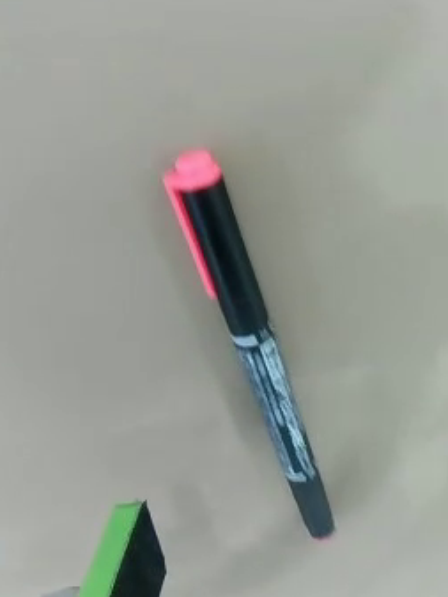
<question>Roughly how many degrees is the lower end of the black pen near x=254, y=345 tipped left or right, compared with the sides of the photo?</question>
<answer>Right by 20 deg</answer>
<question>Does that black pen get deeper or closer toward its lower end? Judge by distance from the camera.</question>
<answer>Deeper</answer>
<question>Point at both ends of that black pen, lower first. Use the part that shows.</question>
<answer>x=327, y=536 and x=185, y=153</answer>
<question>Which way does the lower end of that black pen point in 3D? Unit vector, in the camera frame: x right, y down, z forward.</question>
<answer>x=0.31, y=0.82, z=0.48</answer>
